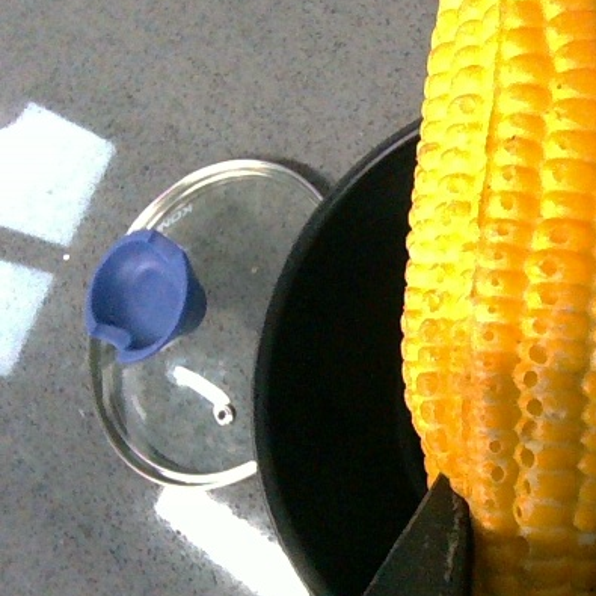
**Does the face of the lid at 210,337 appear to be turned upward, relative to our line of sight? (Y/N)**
Y

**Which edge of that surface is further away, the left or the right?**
left

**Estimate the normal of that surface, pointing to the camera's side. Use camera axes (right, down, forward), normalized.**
(-0.56, -0.22, -0.80)

